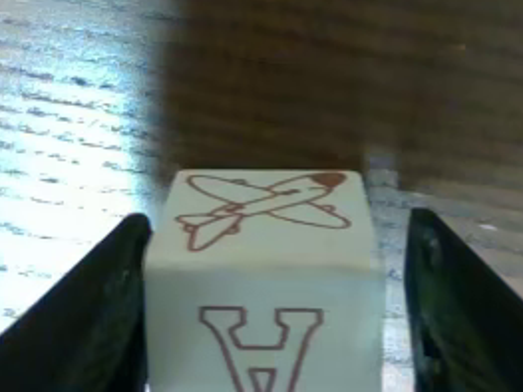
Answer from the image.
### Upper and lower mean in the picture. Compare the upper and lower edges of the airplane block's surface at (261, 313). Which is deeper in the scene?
lower

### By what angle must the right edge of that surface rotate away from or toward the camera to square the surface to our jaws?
0°

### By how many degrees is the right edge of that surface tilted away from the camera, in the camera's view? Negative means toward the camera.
-1

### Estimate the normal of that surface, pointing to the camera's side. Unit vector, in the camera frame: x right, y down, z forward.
(-0.02, 0.35, -0.94)

